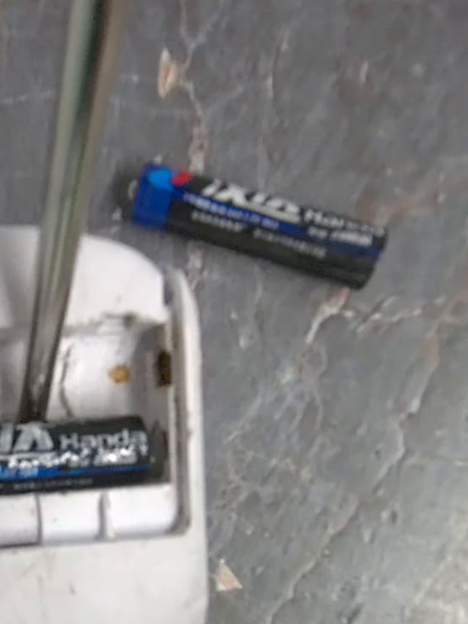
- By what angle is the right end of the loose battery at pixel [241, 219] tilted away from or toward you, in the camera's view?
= Away from me by 1 degree
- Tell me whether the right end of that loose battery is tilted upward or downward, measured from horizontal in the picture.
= Downward
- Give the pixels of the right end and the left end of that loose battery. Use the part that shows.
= [378, 263] and [115, 179]
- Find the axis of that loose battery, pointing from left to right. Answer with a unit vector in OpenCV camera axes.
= [0.94, 0.34, 0.05]
